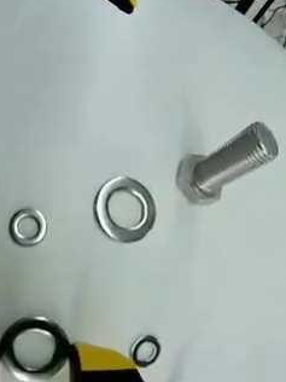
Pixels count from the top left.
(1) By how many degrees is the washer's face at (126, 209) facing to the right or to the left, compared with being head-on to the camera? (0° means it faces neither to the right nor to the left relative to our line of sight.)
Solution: Right by 22°
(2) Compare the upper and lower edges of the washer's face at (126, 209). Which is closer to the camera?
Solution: Lower
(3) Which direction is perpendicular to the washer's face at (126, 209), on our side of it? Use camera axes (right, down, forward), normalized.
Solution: (0.43, -0.31, -0.85)
